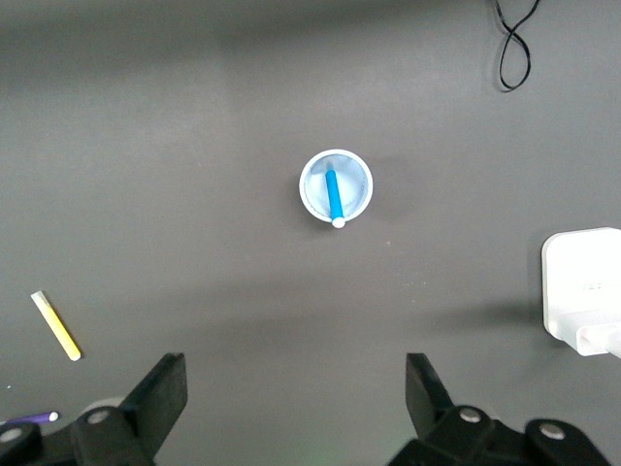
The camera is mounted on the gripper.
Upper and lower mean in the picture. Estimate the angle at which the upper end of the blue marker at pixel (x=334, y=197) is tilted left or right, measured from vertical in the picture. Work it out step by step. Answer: Ends: upper (x=329, y=167); lower (x=339, y=227)
Result: 9° left.
